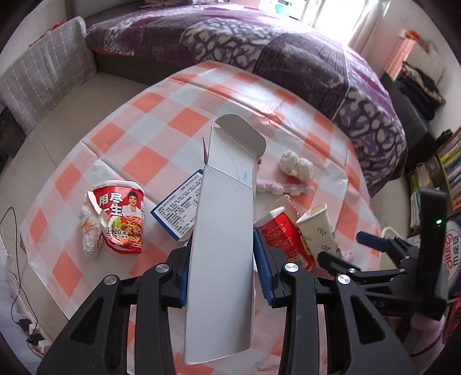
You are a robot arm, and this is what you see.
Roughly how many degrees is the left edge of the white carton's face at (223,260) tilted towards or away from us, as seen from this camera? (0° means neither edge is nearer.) towards us by 28°
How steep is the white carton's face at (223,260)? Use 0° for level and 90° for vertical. 23°
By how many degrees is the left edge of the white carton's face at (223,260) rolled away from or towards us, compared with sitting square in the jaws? towards us by 27°
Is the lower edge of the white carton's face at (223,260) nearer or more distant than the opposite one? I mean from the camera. nearer
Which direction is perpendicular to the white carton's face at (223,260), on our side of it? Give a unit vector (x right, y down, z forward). [0.48, -0.51, -0.71]
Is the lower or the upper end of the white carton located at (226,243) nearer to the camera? the lower end
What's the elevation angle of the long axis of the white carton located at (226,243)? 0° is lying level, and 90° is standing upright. 13°
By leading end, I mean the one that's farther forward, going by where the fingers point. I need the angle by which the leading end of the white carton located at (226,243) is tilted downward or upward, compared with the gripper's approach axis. upward by 37°
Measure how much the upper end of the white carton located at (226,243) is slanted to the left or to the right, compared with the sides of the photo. to the right by 6°
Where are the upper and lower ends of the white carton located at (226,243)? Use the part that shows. (239,115) and (211,367)
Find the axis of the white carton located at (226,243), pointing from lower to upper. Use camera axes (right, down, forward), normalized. [0.09, -0.78, 0.62]
